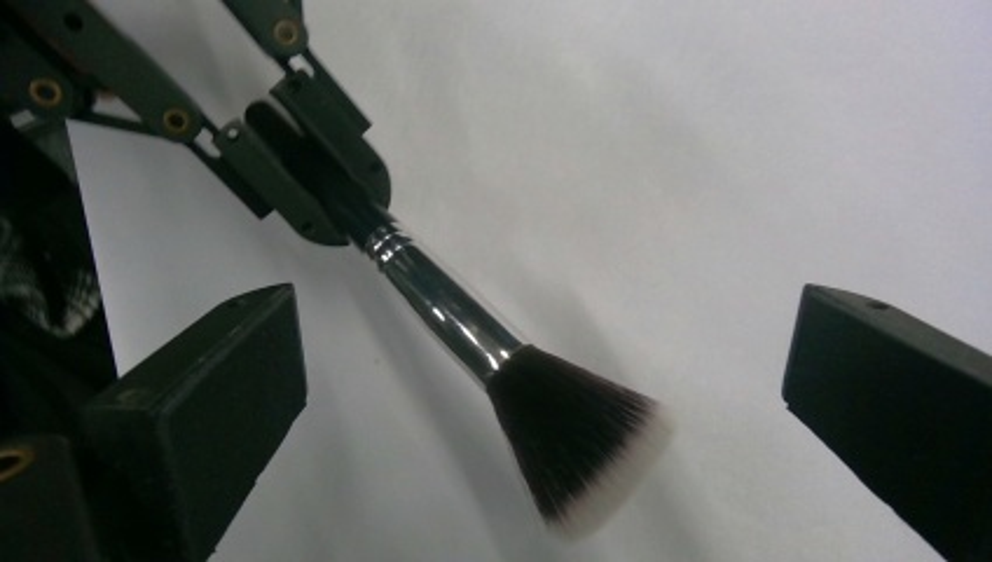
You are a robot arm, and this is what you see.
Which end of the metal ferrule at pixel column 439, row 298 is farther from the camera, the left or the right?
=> the left end
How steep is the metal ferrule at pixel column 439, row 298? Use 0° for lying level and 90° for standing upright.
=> 10°
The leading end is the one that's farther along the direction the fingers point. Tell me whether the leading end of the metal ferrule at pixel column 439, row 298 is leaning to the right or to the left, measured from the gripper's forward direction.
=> to the left
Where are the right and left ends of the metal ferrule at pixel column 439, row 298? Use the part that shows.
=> column 505, row 362 and column 372, row 233
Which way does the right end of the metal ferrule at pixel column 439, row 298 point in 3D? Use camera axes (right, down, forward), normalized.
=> (0.67, 0.59, -0.44)
